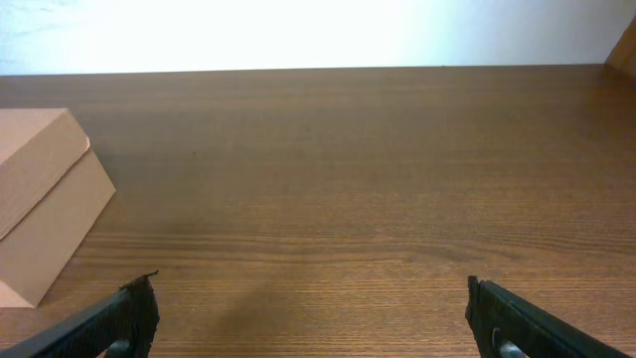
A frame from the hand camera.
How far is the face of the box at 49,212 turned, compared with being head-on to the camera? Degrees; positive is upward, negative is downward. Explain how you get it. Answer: Normal (right, down, forward): (1.00, 0.02, 0.04)
Result: -5
